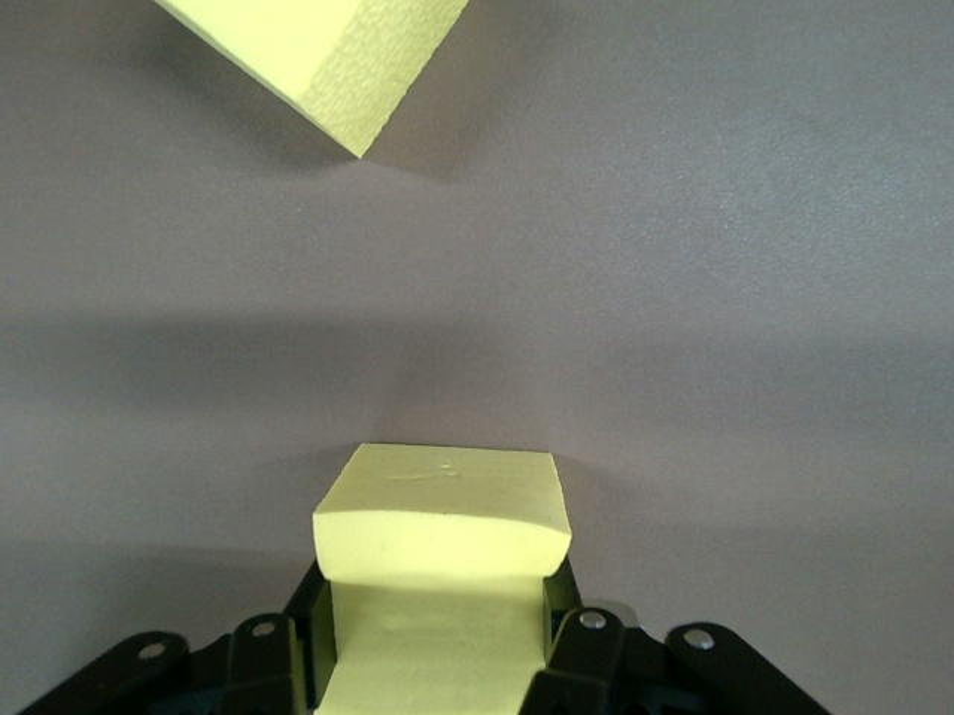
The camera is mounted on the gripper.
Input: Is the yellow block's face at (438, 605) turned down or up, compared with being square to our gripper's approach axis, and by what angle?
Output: 3 deg down
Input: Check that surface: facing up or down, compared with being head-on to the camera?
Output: down
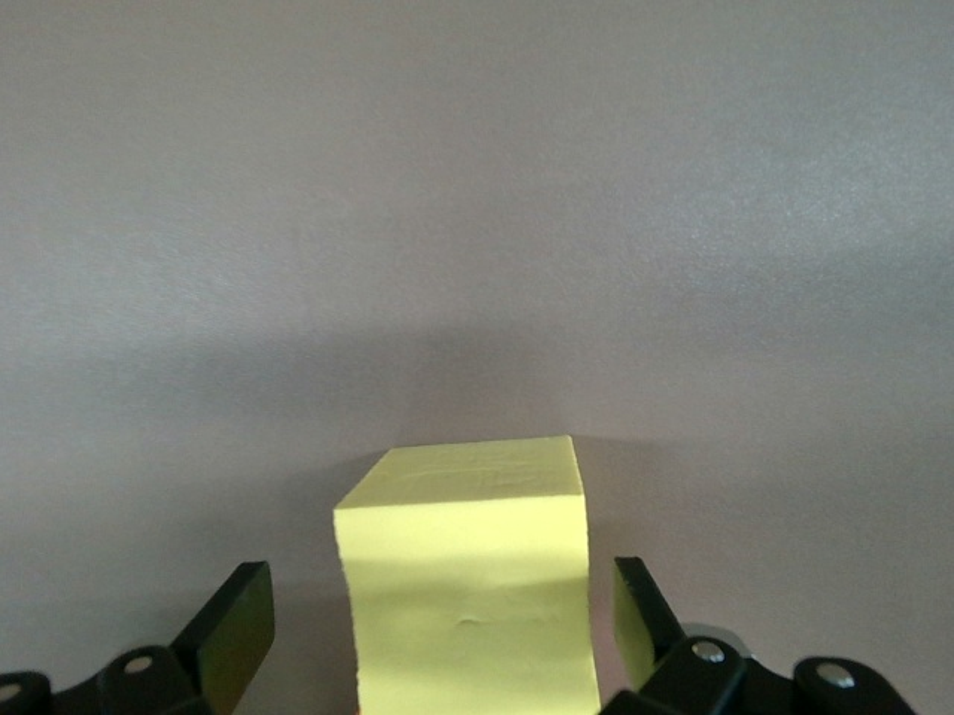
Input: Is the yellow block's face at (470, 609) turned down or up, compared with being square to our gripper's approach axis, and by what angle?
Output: 0 deg
